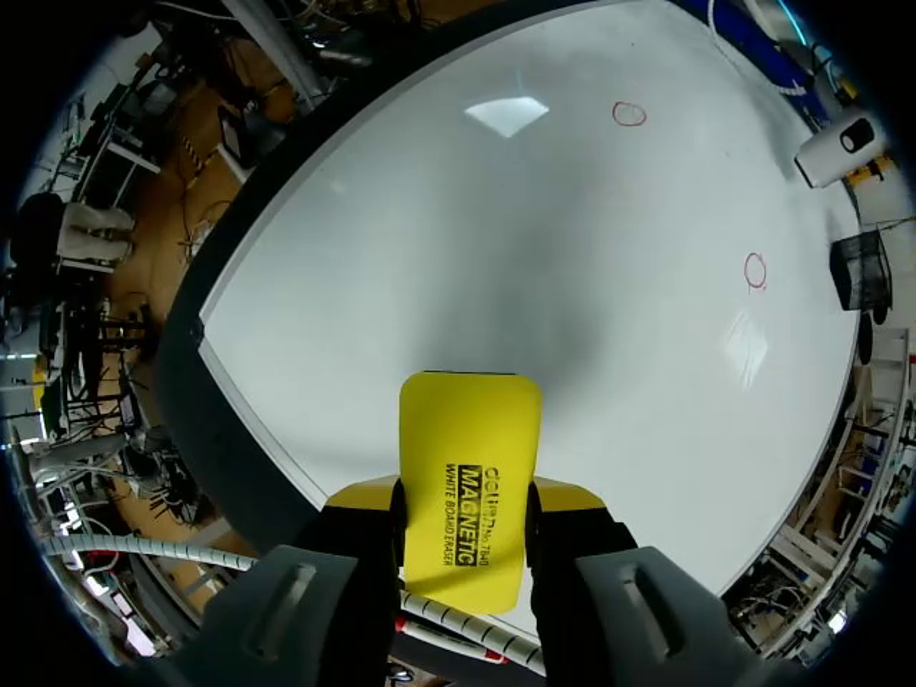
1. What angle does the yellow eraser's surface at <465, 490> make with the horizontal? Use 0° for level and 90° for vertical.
6°
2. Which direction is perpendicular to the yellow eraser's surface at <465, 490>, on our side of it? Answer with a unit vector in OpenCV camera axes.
x=-0.03, y=-0.09, z=-1.00
